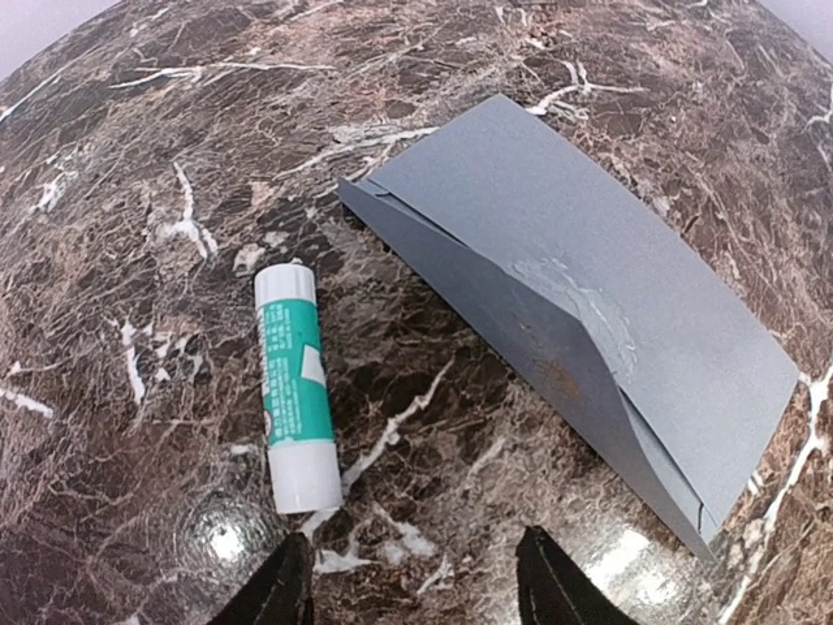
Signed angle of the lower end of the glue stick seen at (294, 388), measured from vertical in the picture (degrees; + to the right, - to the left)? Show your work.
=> Ends: lower (308, 511); upper (286, 265)
Result: 5
